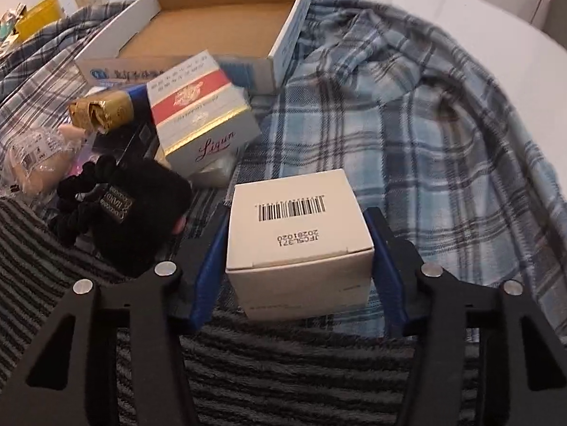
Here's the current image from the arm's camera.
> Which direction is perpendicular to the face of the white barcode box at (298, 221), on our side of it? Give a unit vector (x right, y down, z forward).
[-0.09, -0.67, -0.74]
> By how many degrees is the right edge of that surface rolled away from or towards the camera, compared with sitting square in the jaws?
Towards the camera by 4°.
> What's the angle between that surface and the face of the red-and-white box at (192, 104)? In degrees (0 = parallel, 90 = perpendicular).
19°.
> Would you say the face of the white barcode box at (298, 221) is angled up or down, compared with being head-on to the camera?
Up.
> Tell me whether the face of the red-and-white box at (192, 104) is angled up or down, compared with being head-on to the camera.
Up.
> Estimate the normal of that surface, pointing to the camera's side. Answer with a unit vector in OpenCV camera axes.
[-0.22, -0.41, -0.89]
